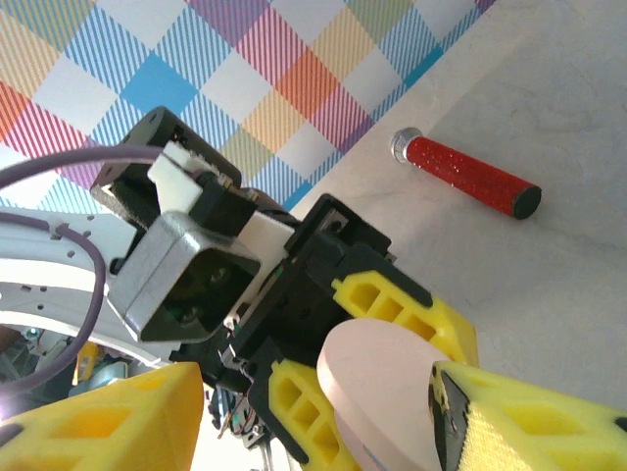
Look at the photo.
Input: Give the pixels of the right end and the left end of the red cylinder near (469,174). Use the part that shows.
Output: (535,209) and (407,143)
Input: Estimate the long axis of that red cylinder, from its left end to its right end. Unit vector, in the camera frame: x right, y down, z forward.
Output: [0.39, 0.48, -0.79]
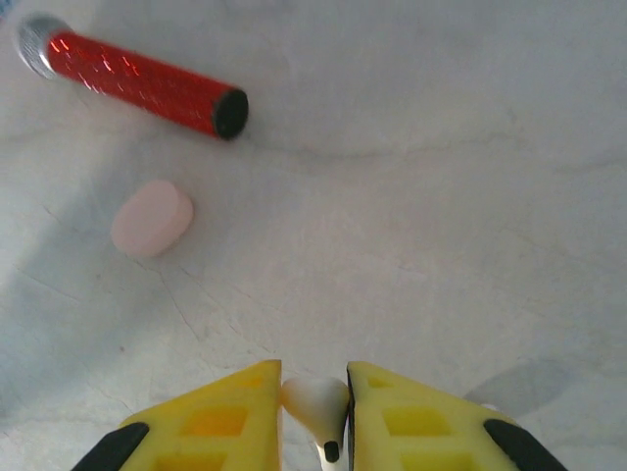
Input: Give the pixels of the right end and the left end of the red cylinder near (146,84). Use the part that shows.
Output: (247,120) and (14,36)
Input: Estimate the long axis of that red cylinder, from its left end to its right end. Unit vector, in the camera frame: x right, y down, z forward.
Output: [0.86, 0.39, -0.32]
